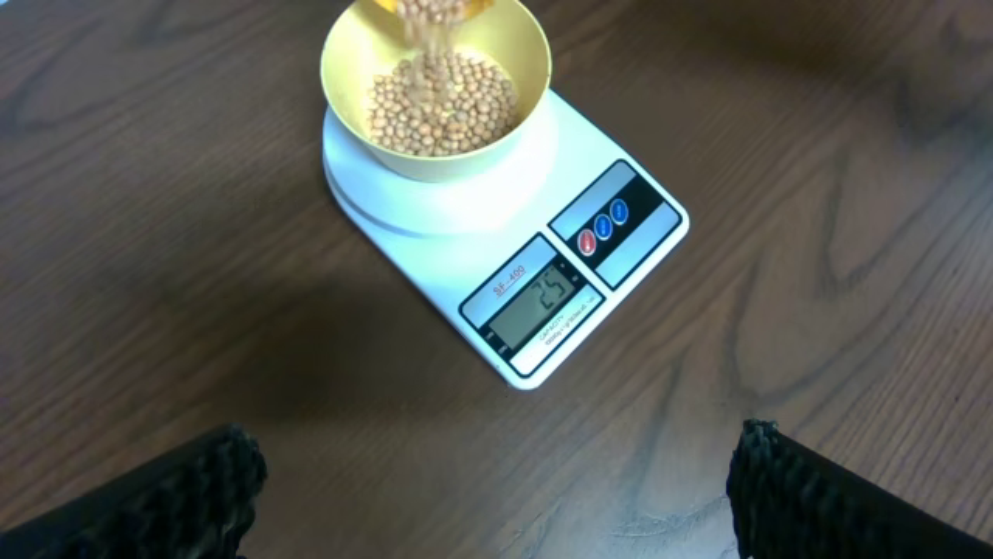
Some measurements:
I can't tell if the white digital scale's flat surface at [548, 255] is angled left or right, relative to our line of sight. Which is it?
right
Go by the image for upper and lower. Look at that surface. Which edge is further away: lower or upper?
upper
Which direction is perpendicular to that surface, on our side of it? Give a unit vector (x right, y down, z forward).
[0.08, -0.26, -0.96]
